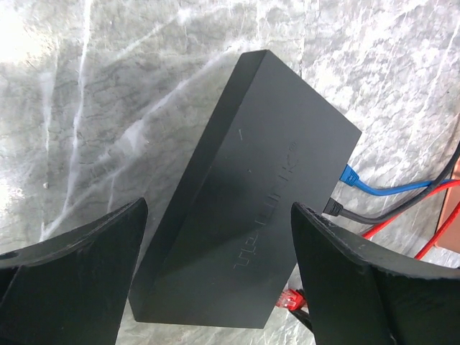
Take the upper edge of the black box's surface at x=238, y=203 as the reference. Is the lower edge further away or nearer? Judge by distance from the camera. further away
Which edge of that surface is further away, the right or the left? right
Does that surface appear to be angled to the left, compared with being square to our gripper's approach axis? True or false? false
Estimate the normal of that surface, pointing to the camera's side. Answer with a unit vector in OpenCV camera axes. [0.49, 0.26, -0.83]
